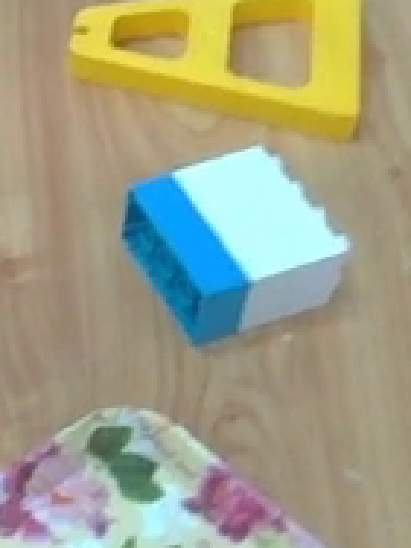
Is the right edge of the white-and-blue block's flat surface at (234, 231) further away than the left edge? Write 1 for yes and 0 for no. 1
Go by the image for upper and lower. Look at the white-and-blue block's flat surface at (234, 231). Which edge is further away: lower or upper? Upper.
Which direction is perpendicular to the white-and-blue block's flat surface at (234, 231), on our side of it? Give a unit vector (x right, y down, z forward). (0.14, -0.65, -0.75)
